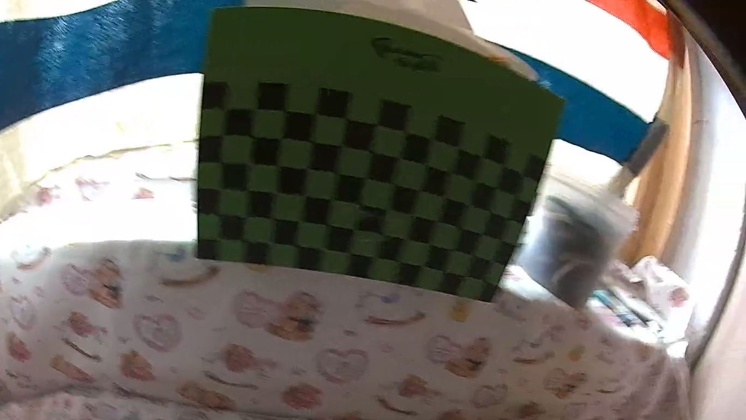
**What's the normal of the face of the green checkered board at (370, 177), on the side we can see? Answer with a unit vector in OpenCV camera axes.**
[0.15, 0.28, -0.95]

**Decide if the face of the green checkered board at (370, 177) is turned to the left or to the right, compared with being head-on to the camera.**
Right

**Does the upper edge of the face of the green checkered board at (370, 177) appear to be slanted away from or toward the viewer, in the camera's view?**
Toward

